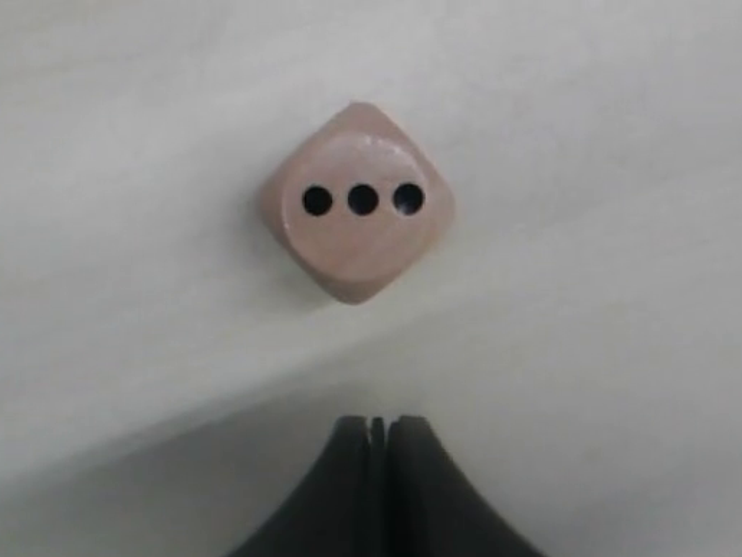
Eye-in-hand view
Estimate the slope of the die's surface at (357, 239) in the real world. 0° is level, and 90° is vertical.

4°.

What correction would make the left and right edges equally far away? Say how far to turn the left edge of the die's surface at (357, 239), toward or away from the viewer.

Turn it away from the viewer by 1°.

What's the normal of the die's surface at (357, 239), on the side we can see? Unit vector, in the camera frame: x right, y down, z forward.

[0.04, 0.01, -1.00]

